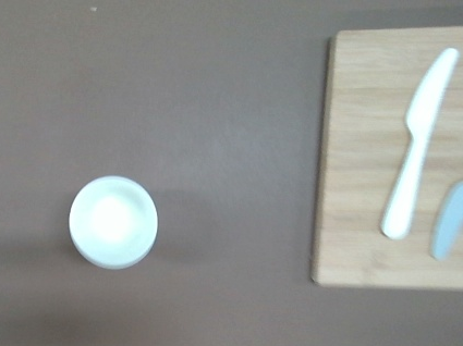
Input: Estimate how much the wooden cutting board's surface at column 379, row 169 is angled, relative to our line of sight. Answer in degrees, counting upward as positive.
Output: 3
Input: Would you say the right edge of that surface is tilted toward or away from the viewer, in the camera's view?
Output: away from the viewer
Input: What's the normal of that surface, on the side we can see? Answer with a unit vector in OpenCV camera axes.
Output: (0.15, -0.05, -0.99)
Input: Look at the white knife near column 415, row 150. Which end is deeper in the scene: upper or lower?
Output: the upper end
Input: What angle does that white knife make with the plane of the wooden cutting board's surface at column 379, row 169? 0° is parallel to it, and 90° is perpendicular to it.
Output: 1°
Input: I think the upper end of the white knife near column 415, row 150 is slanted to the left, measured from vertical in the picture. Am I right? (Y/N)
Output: N
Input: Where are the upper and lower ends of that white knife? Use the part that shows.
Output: column 440, row 48 and column 393, row 239
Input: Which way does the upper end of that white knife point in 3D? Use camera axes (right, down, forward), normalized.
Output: (0.15, -0.99, 0.09)
